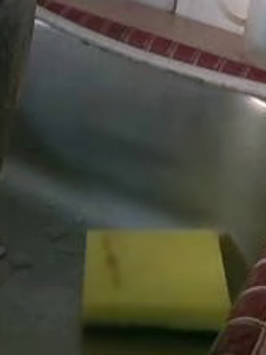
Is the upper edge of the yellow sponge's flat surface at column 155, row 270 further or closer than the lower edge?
further
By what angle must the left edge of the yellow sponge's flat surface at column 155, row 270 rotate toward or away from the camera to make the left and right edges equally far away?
turn it away from the camera by 2°
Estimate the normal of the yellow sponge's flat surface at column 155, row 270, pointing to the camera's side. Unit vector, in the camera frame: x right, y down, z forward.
(0.01, -0.75, -0.66)
